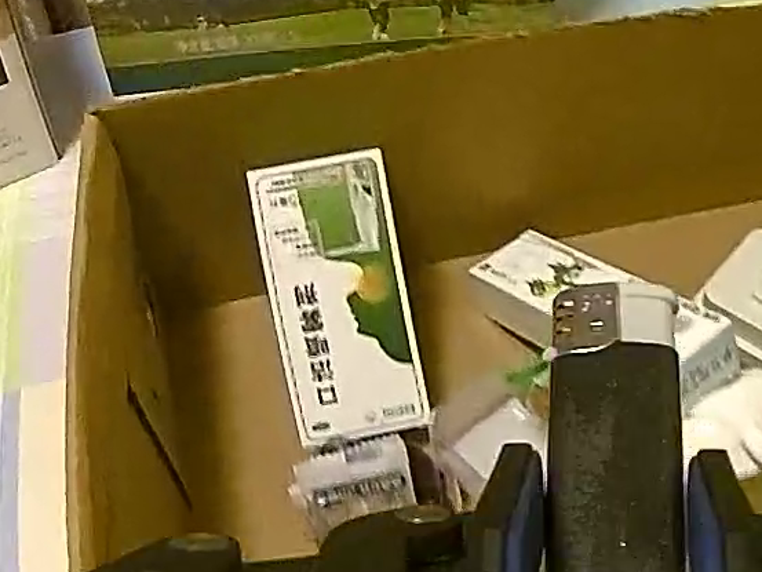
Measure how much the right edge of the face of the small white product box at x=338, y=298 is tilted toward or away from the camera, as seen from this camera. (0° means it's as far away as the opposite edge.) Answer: 0 degrees
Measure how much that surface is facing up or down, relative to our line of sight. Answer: down by 5 degrees
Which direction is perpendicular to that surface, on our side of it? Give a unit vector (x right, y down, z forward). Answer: x=0.05, y=0.07, z=-1.00
